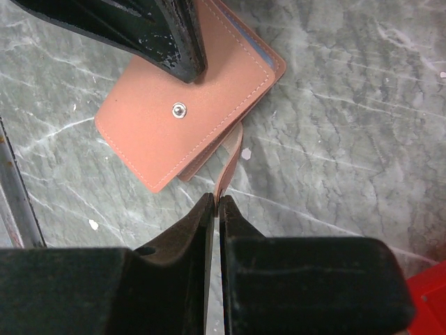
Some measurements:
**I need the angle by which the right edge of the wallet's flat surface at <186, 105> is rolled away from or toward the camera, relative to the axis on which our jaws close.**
toward the camera by 16°

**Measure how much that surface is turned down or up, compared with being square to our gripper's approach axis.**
up by 36°

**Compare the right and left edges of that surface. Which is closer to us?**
the right edge

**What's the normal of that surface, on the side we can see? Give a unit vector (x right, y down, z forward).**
[-0.29, 0.25, -0.92]

